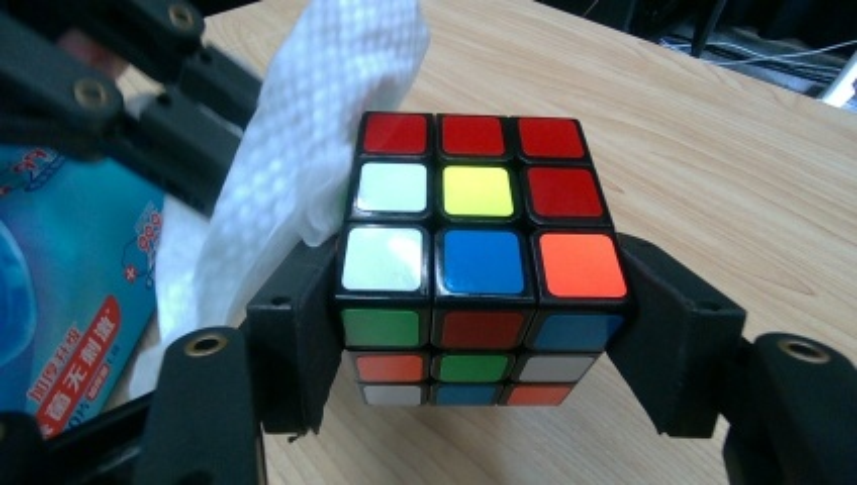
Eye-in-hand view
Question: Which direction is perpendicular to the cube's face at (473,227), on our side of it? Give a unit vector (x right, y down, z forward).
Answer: (0.02, -0.60, -0.80)

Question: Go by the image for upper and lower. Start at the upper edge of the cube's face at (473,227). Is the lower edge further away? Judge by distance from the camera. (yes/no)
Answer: no

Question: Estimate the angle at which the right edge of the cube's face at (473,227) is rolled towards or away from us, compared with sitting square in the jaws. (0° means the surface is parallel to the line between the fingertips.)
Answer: 1° away

